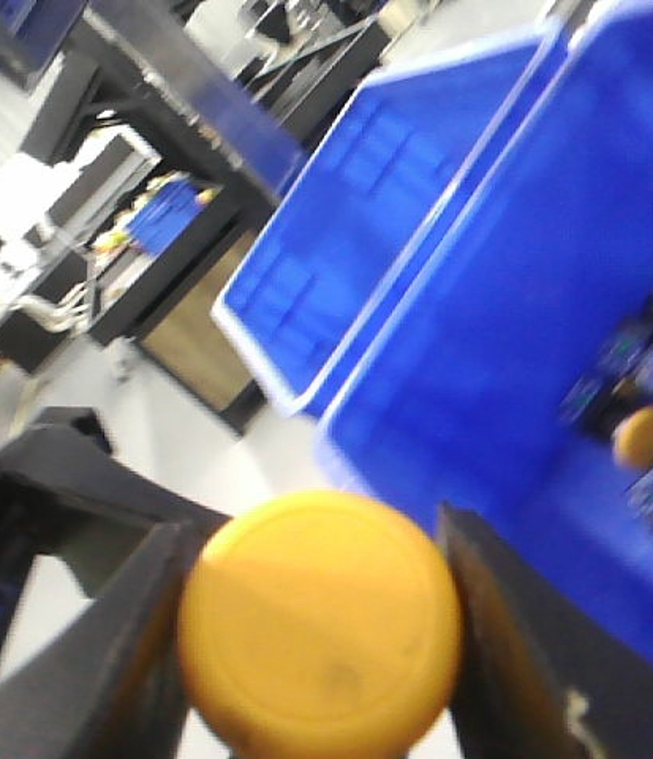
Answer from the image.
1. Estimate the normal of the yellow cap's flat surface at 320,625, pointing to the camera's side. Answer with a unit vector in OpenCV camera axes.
x=0.06, y=-0.57, z=-0.82
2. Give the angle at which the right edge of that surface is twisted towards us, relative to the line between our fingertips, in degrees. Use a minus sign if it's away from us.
-3
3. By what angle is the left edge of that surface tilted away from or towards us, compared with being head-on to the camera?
towards by 3 degrees
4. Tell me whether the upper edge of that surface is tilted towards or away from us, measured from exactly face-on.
away
